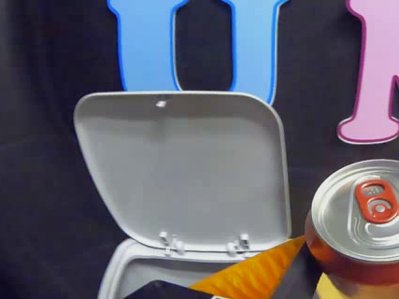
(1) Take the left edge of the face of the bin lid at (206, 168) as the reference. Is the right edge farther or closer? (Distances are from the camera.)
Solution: closer
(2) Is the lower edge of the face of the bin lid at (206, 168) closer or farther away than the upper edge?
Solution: farther away
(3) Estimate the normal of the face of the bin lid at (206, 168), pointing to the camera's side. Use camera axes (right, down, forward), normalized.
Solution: x=-0.21, y=0.49, z=-0.85
